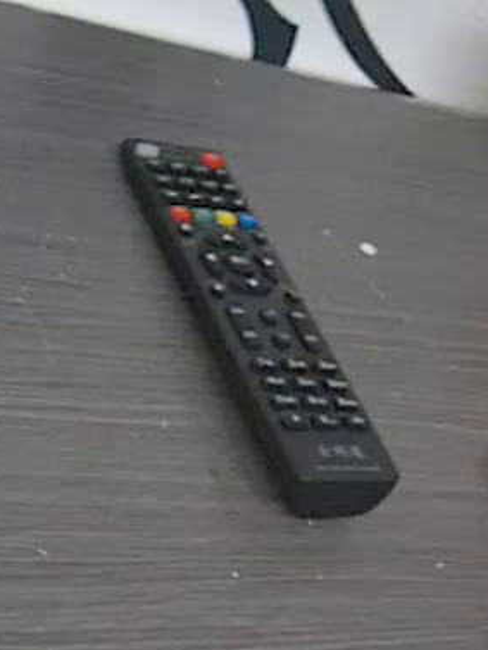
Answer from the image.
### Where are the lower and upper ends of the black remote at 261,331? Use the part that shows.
356,519 and 153,118

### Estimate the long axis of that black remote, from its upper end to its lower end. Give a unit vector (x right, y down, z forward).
(0.36, 0.59, -0.72)

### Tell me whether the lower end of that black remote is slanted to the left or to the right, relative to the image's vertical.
right

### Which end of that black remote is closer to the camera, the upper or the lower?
lower

